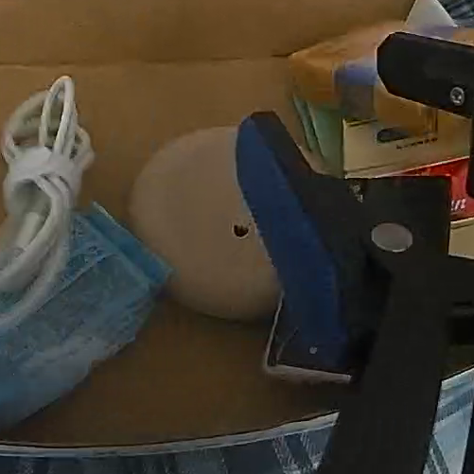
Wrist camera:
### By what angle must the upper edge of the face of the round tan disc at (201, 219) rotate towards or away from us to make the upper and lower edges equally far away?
Turn it towards us by 30°.

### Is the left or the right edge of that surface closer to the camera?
Left.

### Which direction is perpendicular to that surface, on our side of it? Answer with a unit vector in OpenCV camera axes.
[0.23, -0.47, -0.85]

